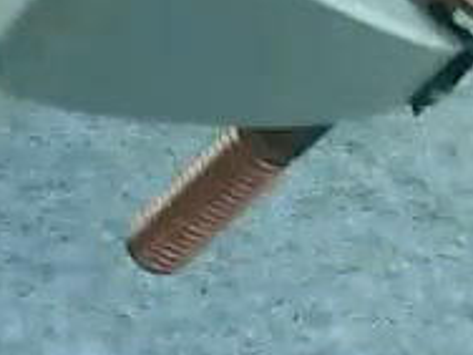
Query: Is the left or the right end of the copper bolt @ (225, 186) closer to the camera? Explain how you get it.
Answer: Ends: right (310, 113); left (137, 263)
Axis, left to right (right, down, forward): [0.66, -0.62, -0.42]
Result: Right.
